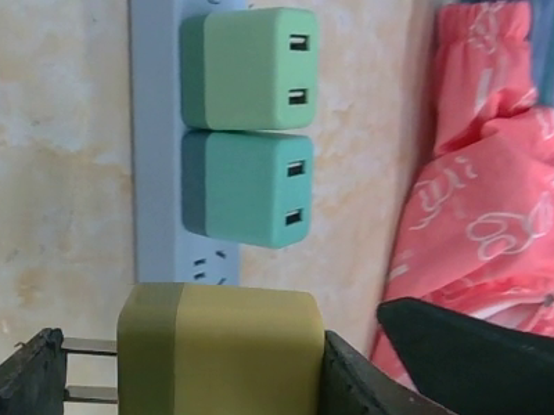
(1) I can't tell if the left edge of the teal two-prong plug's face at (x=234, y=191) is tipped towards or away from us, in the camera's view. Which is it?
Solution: Away from us.
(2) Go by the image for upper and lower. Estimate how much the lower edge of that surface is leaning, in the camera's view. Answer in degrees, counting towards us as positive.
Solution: -8
